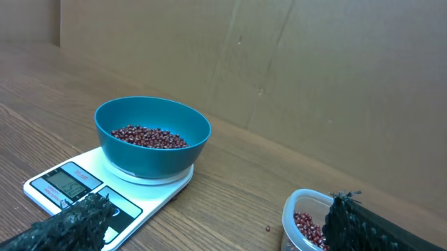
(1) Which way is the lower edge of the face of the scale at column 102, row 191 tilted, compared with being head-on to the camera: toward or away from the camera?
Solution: toward
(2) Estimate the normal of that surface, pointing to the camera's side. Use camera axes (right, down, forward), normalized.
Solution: (0.22, -0.84, -0.50)
